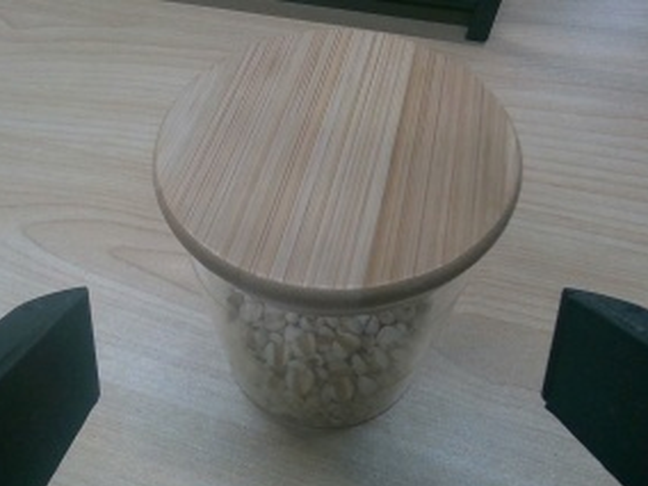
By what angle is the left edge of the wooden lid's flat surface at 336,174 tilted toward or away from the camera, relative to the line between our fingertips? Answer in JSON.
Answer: {"direction": "away", "degrees": 3}
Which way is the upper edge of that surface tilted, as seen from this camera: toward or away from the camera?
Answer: Away
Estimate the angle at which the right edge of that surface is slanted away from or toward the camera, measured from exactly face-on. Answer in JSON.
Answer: {"direction": "away", "degrees": 4}
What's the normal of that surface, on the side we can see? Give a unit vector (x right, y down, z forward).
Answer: [0.04, -0.56, -0.83]
